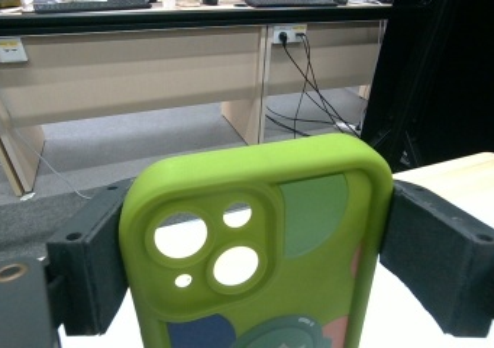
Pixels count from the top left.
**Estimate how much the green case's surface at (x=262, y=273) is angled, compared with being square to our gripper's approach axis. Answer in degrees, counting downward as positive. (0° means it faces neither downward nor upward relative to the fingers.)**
3

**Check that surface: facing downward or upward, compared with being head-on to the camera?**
Downward

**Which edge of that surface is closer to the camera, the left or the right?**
The left edge

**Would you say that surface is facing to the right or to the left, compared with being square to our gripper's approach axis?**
To the right

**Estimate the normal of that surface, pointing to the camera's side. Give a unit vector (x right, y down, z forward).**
[0.24, 0.36, -0.90]

